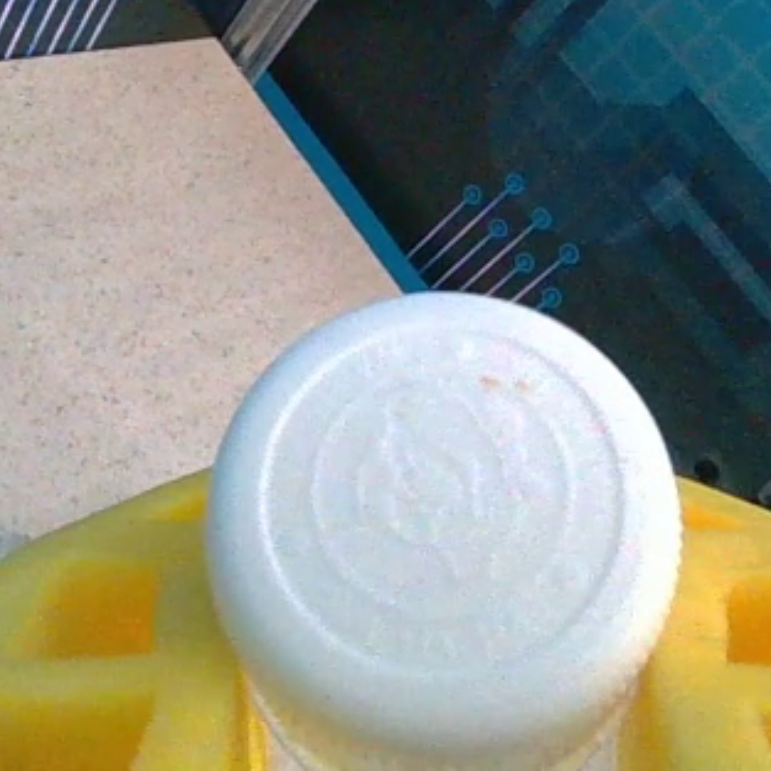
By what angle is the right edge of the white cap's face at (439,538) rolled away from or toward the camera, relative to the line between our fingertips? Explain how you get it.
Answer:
Normal (right, down, forward): x=-0.02, y=-0.42, z=-0.91
Line between the fingertips: x=1.00, y=0.01, z=-0.06
Result: Away from the camera by 2 degrees.
